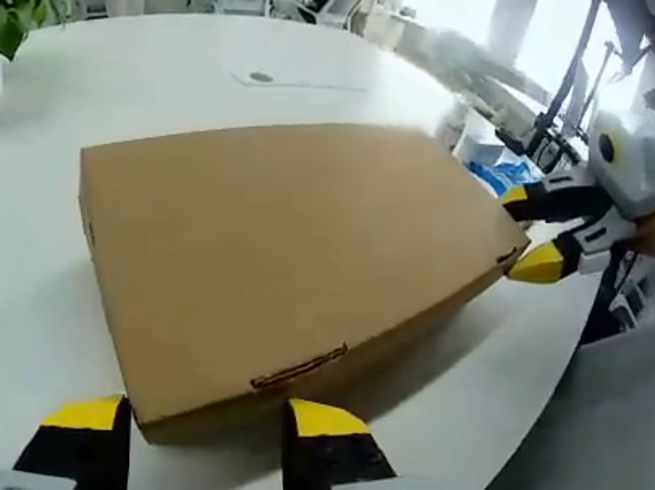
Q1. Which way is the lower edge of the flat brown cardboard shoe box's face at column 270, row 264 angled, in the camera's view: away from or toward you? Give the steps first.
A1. Normal (right, down, forward): (0.34, -0.64, -0.68)
Result: toward me

